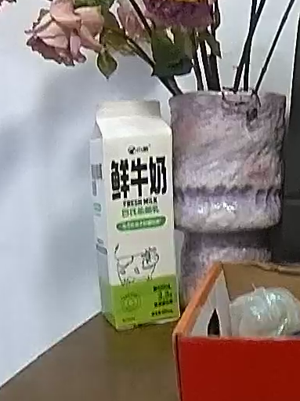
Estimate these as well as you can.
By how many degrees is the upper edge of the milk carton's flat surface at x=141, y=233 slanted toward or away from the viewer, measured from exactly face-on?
6° toward
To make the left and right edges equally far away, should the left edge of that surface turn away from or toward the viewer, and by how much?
Turn it 15° away from the viewer
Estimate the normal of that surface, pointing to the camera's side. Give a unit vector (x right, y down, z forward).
[0.27, 0.06, -0.96]
